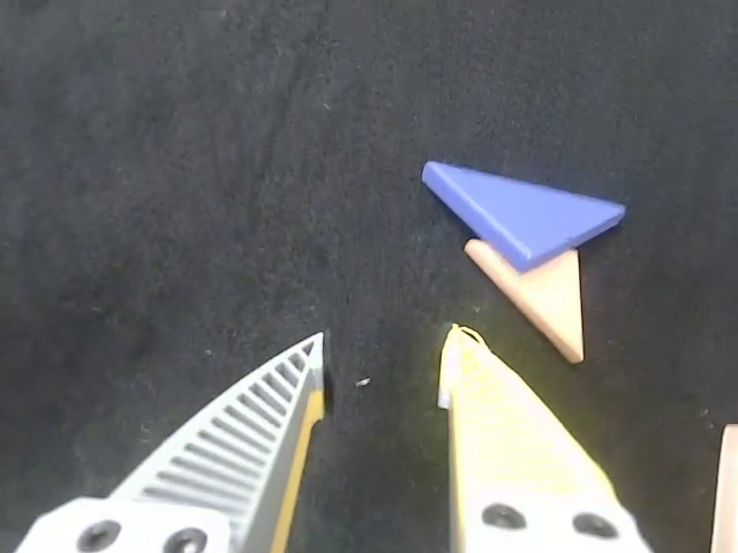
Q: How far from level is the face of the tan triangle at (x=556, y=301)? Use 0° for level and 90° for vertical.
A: 6°
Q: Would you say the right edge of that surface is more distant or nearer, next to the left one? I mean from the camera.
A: more distant
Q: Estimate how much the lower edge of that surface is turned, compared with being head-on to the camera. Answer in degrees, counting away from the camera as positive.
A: -8
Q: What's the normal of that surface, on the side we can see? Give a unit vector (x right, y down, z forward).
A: x=0.15, y=-0.17, z=-0.97
